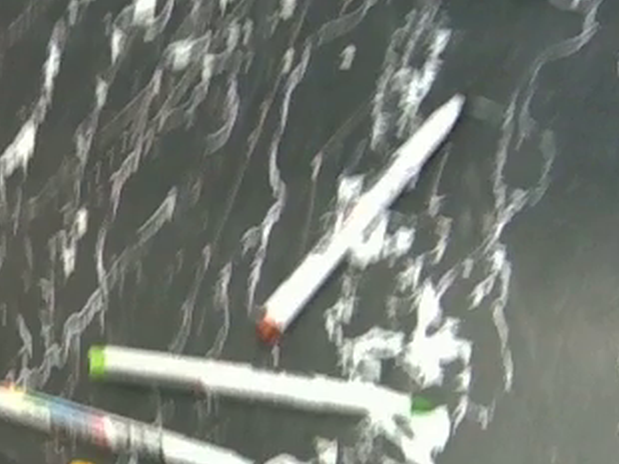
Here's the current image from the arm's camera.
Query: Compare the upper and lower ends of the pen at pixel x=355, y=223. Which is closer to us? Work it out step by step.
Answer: Ends: upper x=462, y=98; lower x=258, y=336
Axis, lower to upper (right, down, forward): (0.58, -0.74, 0.34)
Result: The lower end.
